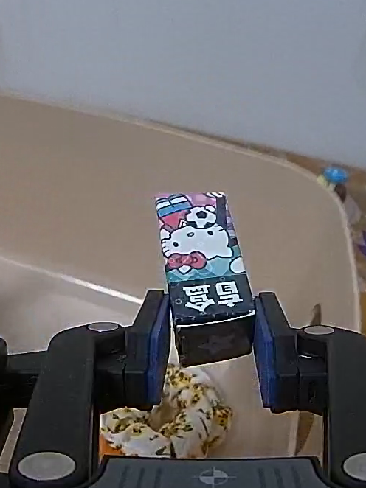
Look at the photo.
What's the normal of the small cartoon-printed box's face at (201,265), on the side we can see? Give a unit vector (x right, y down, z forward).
x=-0.08, y=-0.65, z=-0.76

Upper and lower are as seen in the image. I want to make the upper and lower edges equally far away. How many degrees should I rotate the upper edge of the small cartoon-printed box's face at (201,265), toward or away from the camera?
Turn it toward the camera by 38°

